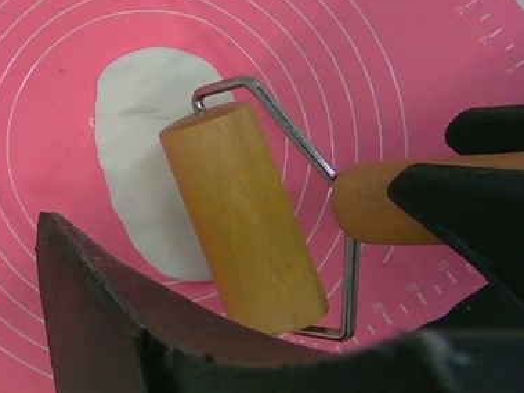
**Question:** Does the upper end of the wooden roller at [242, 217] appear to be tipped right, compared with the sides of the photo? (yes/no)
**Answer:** no

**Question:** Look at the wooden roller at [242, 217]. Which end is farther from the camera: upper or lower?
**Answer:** the lower end

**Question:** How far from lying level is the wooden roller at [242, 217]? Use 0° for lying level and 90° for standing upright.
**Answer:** 2 degrees

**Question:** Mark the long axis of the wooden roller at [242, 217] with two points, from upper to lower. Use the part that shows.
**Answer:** [200, 112] and [288, 331]

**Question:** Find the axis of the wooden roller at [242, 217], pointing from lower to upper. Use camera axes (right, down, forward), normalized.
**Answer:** [-0.33, -0.94, -0.12]

